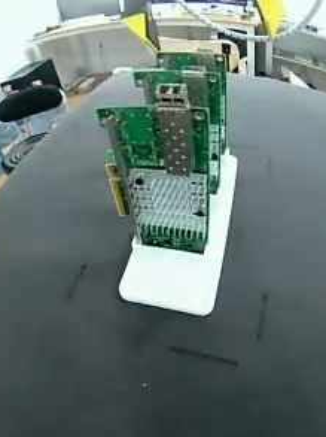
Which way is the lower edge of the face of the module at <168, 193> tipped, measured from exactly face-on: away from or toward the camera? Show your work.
Normal (right, down, forward): x=-0.16, y=0.67, z=-0.72
Result: Away.
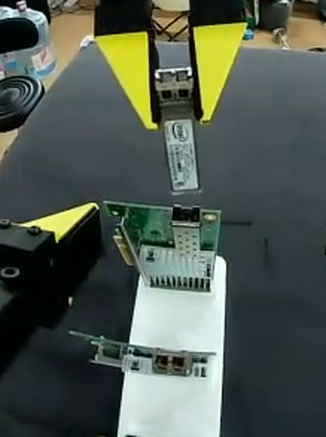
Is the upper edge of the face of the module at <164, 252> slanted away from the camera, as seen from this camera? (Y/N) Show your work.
Normal (right, down, forward): x=-0.19, y=0.83, z=-0.52
Result: N
